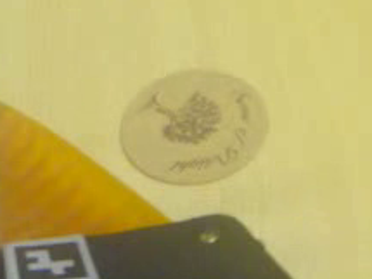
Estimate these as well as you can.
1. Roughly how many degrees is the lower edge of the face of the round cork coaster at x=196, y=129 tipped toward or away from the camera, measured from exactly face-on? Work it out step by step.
Normal (right, down, forward): (0.13, -0.39, -0.91)
Result: 25 deg toward
